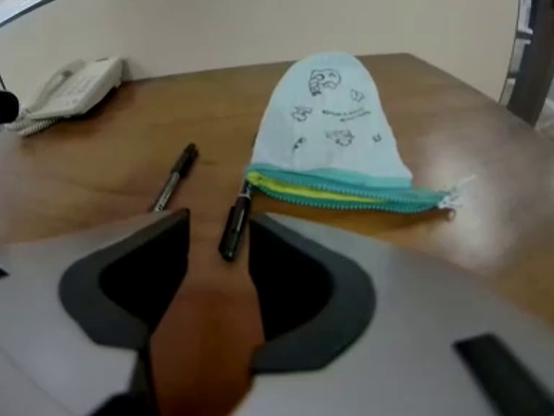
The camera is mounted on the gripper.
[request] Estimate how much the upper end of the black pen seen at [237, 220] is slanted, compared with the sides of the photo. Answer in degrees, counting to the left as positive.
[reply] -19
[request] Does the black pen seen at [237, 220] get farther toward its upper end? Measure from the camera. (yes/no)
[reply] Yes
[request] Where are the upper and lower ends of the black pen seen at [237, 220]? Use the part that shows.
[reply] [249, 182] and [223, 259]
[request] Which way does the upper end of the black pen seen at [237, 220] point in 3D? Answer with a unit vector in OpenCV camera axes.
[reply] x=0.17, y=-0.84, z=0.52
